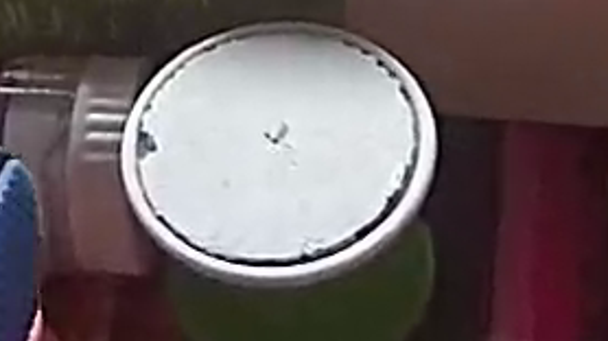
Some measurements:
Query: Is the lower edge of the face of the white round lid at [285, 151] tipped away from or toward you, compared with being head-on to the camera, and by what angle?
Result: Toward by 33 degrees
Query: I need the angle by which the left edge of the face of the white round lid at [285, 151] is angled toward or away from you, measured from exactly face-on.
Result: Away by 6 degrees
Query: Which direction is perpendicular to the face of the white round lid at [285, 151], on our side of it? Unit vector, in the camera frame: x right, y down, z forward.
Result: (-0.08, -0.54, -0.84)
